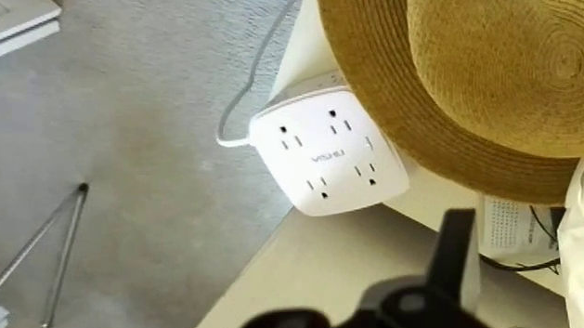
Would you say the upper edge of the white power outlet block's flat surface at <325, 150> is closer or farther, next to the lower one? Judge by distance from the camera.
closer
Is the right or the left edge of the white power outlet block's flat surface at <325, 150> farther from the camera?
the left edge
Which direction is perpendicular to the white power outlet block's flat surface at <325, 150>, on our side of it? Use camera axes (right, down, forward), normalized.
x=-0.39, y=0.53, z=-0.75
